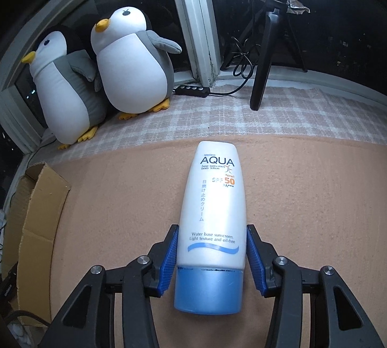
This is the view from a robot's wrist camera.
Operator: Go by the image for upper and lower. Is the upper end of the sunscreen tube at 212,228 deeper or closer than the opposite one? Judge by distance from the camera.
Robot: Deeper
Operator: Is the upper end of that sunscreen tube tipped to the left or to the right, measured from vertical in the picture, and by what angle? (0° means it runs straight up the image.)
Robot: To the right by 3°
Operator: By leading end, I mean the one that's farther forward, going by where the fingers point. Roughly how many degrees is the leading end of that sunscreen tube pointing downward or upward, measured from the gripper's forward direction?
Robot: Upward by 43°
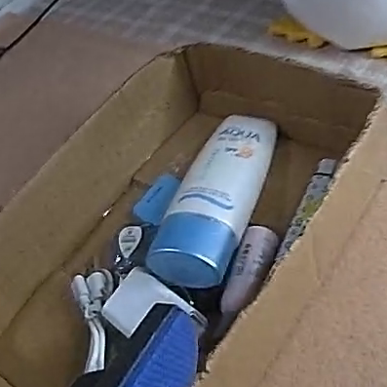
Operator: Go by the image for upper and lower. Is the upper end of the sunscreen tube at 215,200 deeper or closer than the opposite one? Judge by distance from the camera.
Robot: Deeper
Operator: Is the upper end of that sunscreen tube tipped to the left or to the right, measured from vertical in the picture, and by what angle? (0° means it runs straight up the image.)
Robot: To the right by 25°
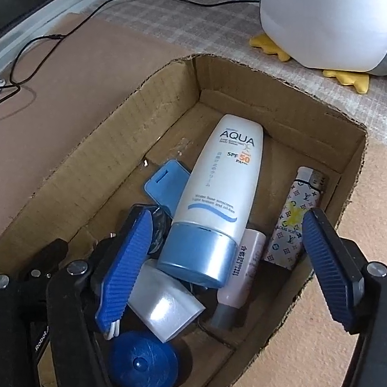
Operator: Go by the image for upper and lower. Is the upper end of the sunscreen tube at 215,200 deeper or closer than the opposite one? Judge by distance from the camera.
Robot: Deeper
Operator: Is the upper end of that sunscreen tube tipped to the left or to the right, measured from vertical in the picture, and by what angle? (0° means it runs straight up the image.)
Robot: To the right by 15°
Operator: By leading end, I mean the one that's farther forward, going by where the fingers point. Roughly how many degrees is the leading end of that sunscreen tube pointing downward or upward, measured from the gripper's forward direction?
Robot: Upward by 31°
